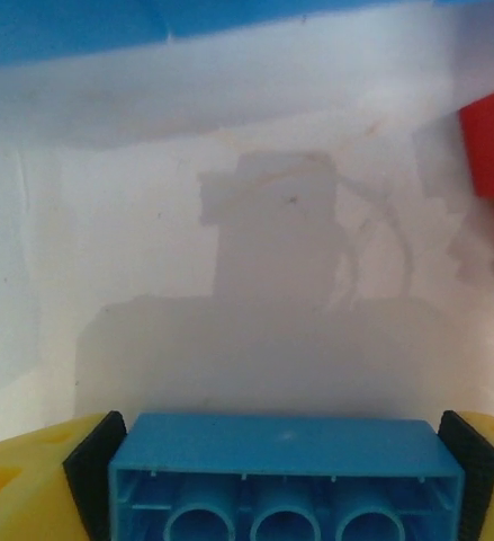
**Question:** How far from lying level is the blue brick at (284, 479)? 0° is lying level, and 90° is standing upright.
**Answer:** 0°

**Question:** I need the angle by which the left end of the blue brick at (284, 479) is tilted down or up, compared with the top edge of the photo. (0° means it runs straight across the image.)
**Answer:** 1° up

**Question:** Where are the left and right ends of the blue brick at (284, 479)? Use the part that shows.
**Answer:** (108, 474) and (464, 482)

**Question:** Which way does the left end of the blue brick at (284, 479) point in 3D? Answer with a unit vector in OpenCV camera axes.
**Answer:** x=-1.00, y=-0.04, z=0.04

